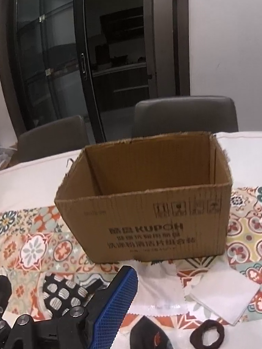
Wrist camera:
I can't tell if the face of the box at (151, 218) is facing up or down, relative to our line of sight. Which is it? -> down
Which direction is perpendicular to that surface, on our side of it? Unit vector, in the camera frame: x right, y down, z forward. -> [-0.15, 0.59, -0.79]
